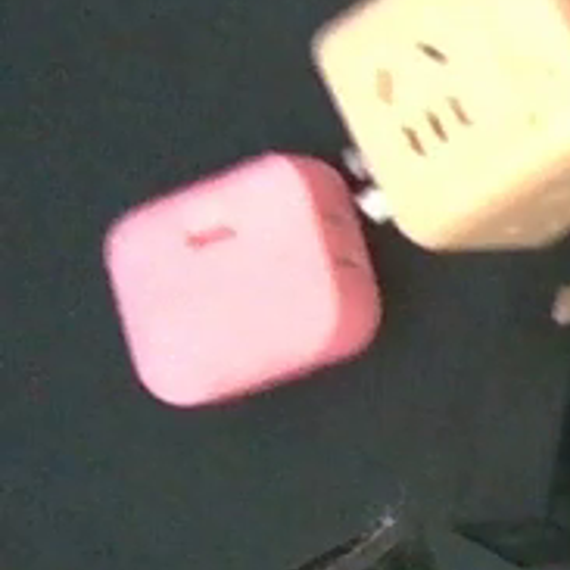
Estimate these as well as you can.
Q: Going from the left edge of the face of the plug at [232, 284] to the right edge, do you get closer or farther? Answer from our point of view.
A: Closer
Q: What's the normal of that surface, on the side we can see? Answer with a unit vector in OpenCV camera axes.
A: (-0.64, 0.00, -0.77)
